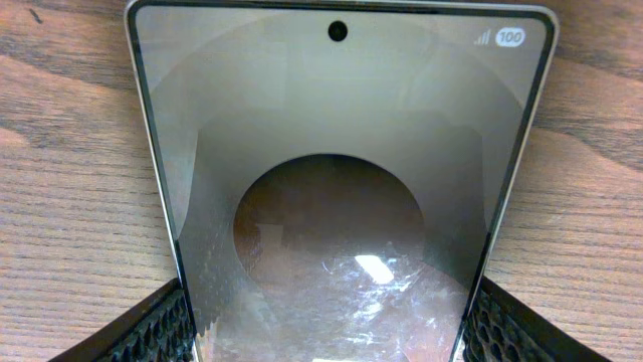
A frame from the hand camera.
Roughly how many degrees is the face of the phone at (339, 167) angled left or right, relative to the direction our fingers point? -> 0 degrees
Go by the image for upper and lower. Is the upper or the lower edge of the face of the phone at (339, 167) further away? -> the lower edge
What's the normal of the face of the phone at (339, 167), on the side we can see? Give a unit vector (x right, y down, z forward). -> (-0.01, 0.44, -0.90)
